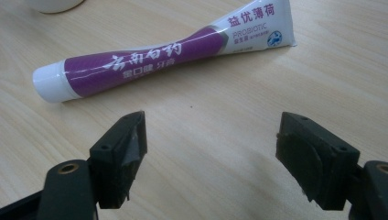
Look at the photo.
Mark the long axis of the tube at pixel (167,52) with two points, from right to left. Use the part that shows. (292,16) and (37,91)
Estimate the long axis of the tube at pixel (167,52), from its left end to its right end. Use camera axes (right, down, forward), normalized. (0.95, -0.31, 0.10)
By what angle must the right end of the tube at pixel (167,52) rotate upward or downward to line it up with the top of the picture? turn it 16° down
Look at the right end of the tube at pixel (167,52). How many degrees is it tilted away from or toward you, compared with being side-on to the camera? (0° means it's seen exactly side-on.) 5° away
